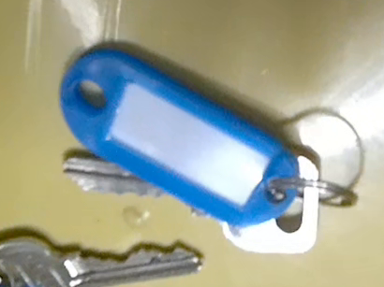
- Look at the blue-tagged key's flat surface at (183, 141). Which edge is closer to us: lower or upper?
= The upper edge
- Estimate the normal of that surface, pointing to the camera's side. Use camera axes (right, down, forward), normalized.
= (-0.32, 0.55, -0.77)
